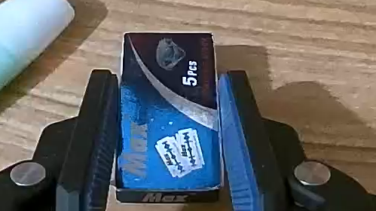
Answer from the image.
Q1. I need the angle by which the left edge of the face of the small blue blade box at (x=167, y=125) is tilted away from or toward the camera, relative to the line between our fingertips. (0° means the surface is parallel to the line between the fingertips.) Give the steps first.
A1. Normal (right, down, forward): [0.03, -0.35, -0.94]
Line between the fingertips: [1.00, -0.01, 0.06]
Result: 1° away from the camera

